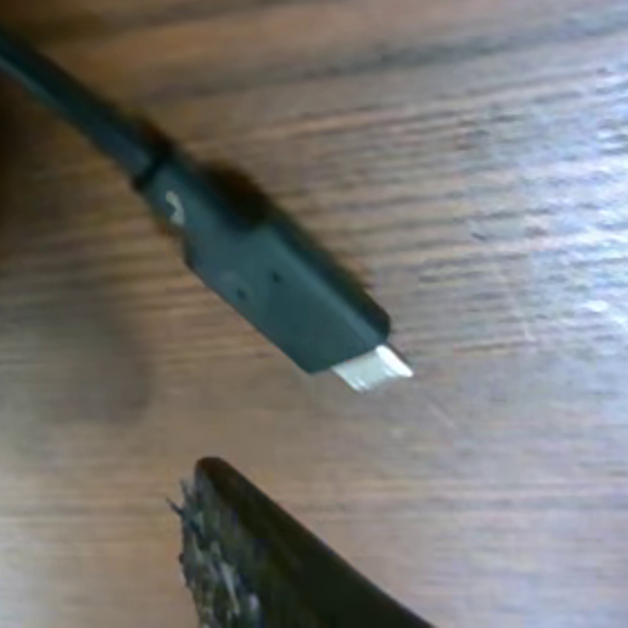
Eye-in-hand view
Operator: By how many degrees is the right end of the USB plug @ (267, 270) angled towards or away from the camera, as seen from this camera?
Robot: away by 25°
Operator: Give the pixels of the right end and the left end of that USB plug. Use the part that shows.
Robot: (397, 387) and (151, 166)
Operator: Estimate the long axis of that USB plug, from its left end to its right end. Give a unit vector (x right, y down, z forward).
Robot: (0.64, 0.61, 0.47)
